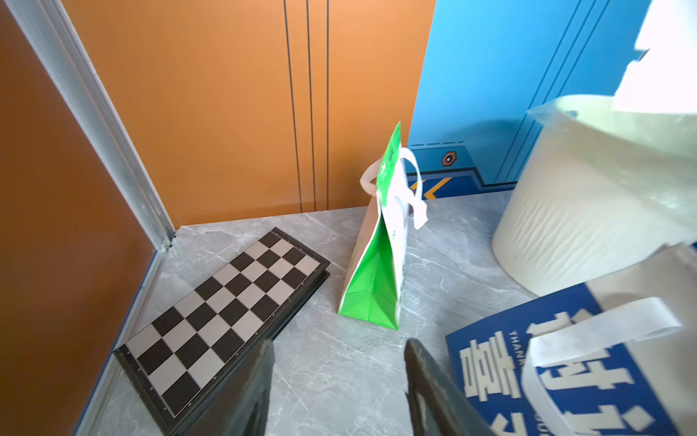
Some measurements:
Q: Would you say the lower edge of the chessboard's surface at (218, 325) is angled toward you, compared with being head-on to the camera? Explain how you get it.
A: Normal (right, down, forward): [0.06, -0.76, -0.65]
Result: Yes
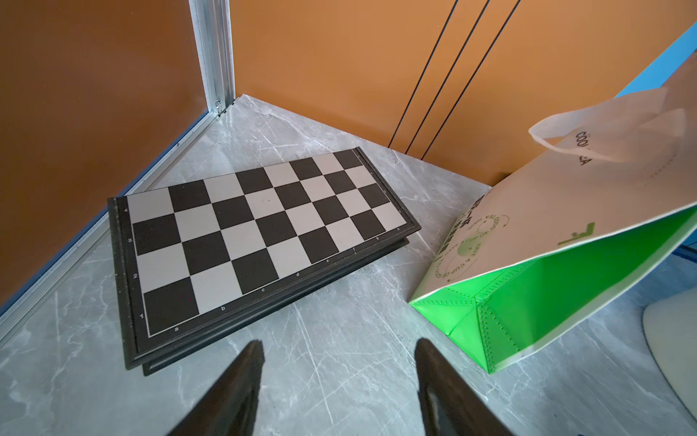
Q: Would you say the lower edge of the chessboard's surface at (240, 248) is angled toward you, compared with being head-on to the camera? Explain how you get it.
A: Normal (right, down, forward): [0.27, -0.58, -0.77]
Result: Yes
